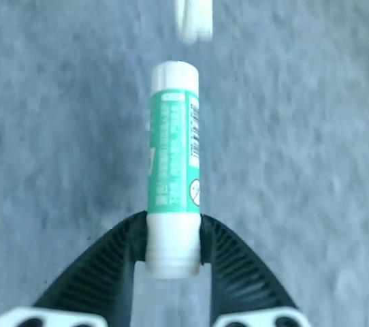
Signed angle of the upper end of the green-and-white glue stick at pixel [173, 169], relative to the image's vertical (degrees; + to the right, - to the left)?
0
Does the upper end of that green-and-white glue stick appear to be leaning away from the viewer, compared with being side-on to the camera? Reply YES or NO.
YES
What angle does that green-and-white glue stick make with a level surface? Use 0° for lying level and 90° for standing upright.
8°
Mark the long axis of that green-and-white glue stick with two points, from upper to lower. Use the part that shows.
[173, 61] and [174, 278]
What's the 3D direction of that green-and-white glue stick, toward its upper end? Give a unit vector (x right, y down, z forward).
(-0.01, -0.98, 0.20)
